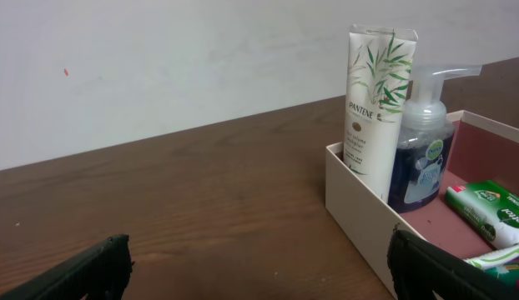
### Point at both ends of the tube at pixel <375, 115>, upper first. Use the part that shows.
<385, 22> and <365, 199>

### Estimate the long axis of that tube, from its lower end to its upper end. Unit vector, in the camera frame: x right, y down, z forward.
(-0.07, -0.90, -0.43)

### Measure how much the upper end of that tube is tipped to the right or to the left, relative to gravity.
1° to the right

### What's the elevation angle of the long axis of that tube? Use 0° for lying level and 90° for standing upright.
84°

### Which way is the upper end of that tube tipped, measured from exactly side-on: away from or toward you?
Toward me

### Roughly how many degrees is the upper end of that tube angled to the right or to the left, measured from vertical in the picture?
7° to the right

